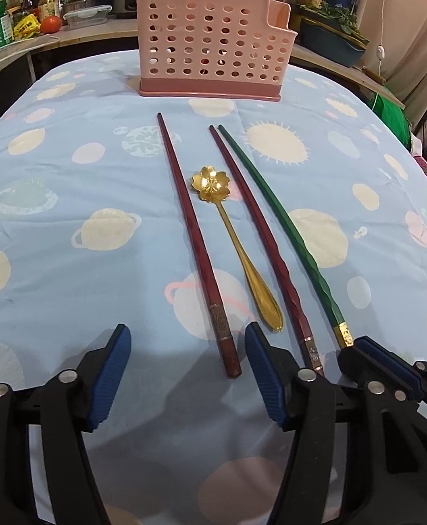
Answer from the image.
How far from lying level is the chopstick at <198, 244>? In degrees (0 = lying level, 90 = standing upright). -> 0°.
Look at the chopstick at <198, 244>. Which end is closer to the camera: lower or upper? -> Lower.
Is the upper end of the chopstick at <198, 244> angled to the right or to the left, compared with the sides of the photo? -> Left.
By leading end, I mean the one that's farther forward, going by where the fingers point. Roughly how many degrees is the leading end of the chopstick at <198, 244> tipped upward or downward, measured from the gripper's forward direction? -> 48° up.
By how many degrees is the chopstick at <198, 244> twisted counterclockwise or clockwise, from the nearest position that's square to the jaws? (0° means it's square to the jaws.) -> 17° CCW.
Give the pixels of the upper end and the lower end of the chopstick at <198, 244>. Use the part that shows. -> <158, 113> and <234, 377>
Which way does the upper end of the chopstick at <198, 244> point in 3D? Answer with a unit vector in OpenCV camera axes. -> [-0.27, -0.87, 0.41]
